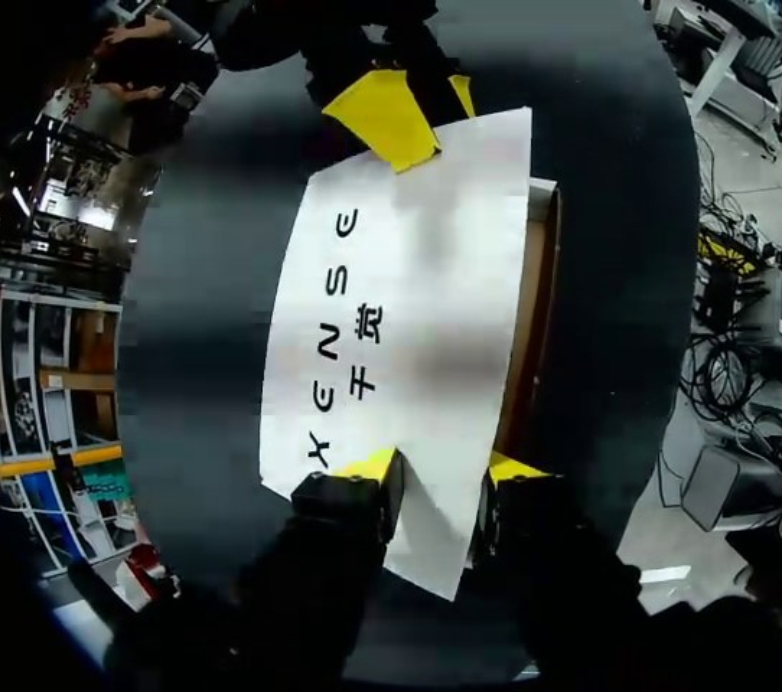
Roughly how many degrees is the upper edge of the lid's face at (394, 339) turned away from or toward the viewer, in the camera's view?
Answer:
away by 3°
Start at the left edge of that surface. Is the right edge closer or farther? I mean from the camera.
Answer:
closer
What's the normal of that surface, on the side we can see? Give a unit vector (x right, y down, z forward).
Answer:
(-0.62, -0.03, -0.78)
